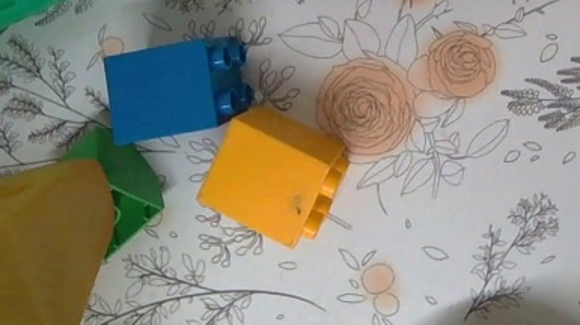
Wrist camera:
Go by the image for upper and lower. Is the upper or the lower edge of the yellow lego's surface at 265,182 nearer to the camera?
Upper.

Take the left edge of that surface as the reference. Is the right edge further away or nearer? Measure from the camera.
Nearer.

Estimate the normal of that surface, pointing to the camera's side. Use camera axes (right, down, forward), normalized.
(-0.24, 0.23, -0.94)

